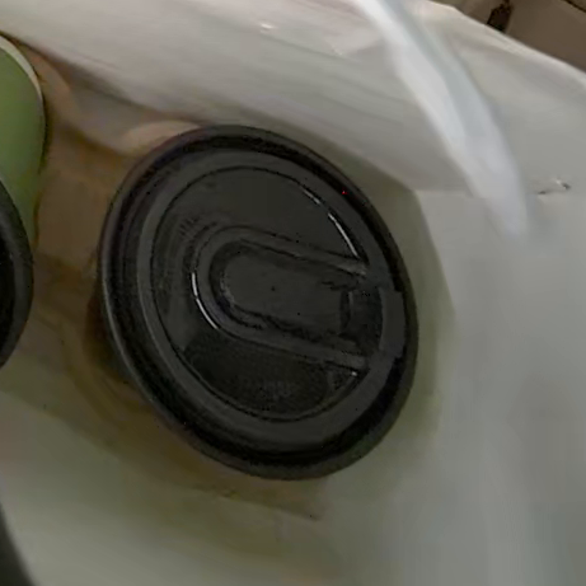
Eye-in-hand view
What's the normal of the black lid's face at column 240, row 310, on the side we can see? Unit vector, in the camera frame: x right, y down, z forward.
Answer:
[0.17, 0.01, -0.99]
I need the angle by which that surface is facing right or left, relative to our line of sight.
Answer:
7 degrees right
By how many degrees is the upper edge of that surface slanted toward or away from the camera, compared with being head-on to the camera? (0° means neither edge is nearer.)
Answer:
2 degrees toward
